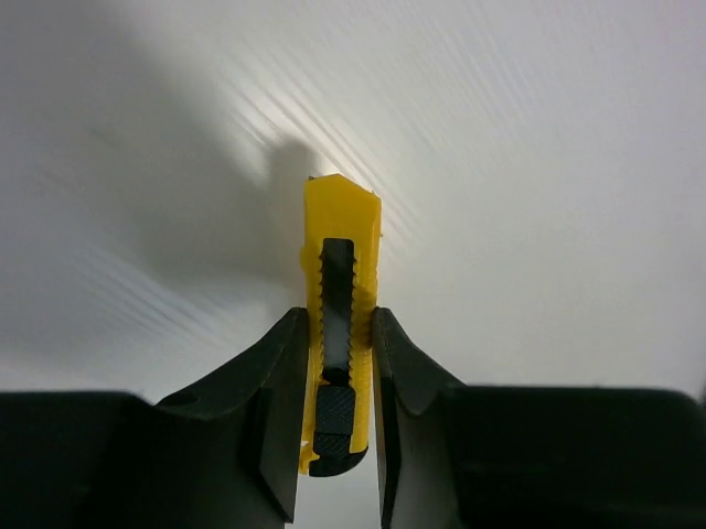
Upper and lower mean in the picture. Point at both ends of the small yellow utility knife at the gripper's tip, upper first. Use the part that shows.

<346, 175> and <335, 477>

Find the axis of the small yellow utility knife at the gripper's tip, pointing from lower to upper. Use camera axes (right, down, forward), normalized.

[0.04, -0.94, -0.34]

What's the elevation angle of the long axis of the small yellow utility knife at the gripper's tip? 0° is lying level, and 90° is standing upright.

6°.

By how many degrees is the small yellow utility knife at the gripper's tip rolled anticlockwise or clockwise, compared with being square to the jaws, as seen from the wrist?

4° clockwise.

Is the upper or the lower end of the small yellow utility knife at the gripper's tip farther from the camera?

Lower.

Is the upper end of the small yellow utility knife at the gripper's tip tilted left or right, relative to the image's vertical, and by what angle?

2° right.

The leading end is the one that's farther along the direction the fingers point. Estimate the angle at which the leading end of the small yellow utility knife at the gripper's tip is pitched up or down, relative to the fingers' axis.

60° up.

